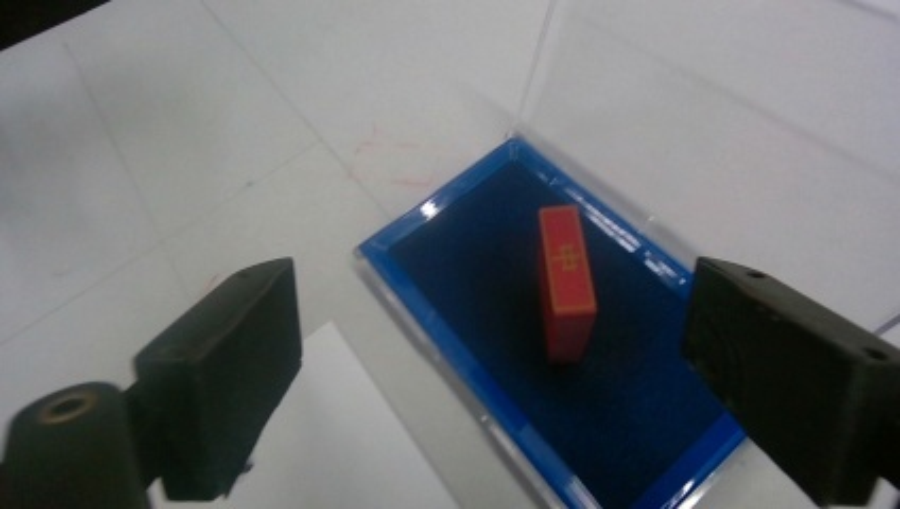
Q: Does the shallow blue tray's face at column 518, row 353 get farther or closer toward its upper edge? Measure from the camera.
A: farther
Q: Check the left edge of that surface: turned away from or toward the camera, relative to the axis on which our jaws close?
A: away
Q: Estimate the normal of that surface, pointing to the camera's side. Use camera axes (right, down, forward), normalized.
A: [-0.14, -0.49, -0.86]
